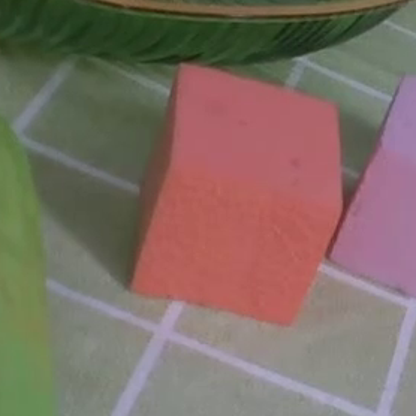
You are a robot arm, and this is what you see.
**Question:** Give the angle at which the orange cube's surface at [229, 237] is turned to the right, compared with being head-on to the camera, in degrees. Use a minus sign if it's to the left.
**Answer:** -5

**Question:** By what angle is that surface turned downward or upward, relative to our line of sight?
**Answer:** 39° down

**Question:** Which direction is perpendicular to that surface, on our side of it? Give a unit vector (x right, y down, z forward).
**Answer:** x=-0.08, y=0.62, z=-0.78

